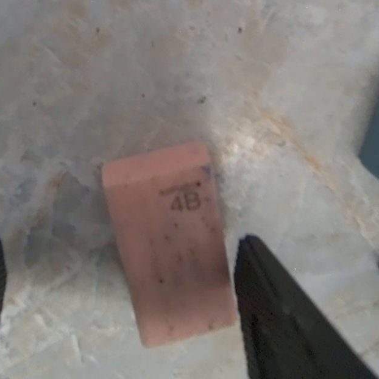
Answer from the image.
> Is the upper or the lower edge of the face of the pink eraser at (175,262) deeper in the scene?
Lower
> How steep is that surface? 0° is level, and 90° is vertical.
2 deg
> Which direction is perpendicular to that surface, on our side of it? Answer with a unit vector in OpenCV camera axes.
[0.18, 0.56, -0.81]
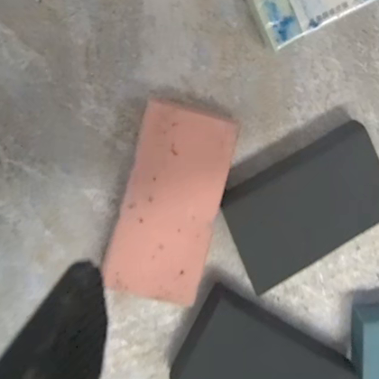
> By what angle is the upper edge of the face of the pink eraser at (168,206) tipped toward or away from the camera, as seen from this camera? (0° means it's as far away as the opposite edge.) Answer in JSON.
{"direction": "toward", "degrees": 20}
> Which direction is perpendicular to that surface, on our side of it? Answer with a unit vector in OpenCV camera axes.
[0.12, 0.32, -0.94]
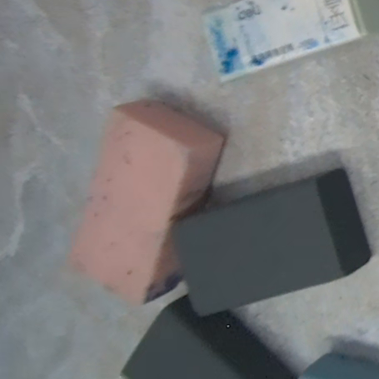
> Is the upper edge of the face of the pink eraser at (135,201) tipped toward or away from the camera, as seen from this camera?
Toward
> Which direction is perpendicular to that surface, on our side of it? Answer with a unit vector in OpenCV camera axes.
[-0.75, 0.28, -0.60]
